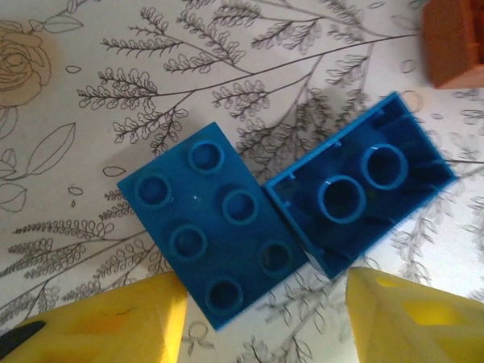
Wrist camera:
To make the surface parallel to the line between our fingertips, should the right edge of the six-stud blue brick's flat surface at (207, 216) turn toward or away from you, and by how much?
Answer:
turn it 7 degrees toward me
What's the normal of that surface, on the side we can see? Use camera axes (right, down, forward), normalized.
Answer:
x=0.05, y=-0.05, z=-1.00
